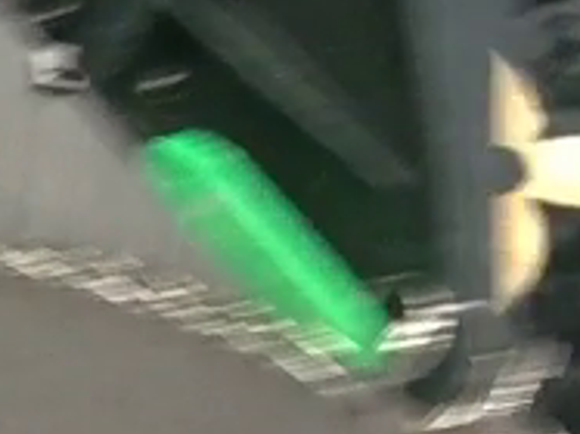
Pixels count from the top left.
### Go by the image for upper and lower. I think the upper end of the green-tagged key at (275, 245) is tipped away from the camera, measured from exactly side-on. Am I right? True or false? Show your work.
Ends: upper (165, 128); lower (383, 360)
Axis, lower to upper (right, down, forward): (-0.67, -0.70, 0.25)
Result: True.

